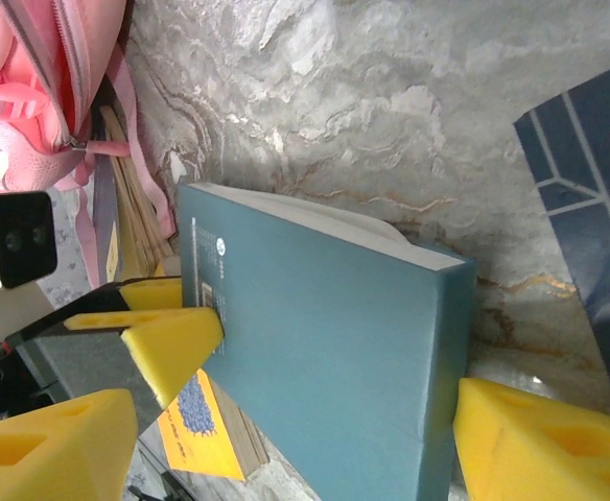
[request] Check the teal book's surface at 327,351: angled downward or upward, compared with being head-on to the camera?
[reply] down
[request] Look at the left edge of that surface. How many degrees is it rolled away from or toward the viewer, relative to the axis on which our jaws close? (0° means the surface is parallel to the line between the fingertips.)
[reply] away by 56°
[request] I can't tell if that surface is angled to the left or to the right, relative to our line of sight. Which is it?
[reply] left
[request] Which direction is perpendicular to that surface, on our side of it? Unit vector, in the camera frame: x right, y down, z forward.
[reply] x=-0.80, y=0.16, z=-0.58
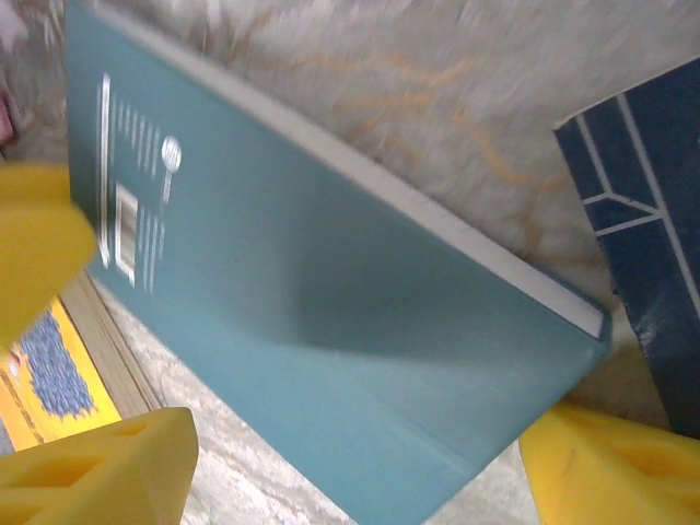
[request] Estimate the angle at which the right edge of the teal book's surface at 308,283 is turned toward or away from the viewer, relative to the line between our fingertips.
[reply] toward by 31°
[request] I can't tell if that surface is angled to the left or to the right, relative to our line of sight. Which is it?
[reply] left
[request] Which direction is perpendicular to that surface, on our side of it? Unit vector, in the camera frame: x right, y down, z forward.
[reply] x=-0.52, y=0.33, z=-0.79
